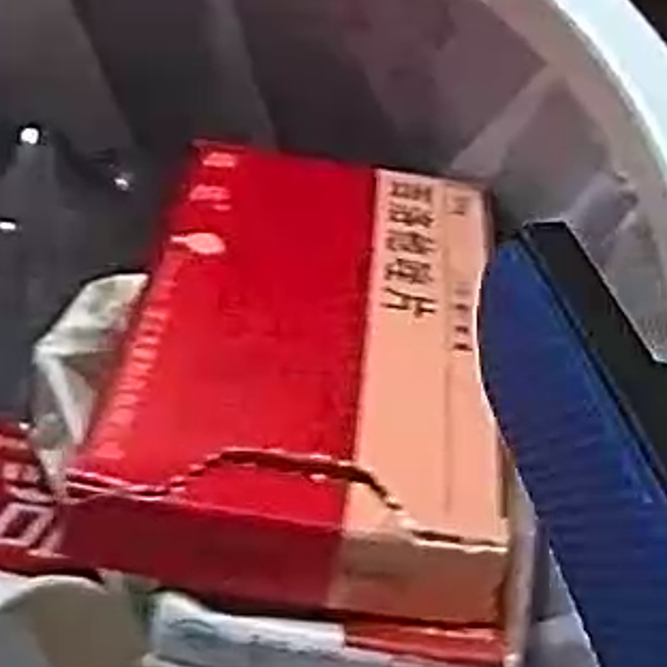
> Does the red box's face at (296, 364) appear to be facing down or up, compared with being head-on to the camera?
up
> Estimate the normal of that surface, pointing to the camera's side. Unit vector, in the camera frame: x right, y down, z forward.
(0.10, -0.82, -0.56)
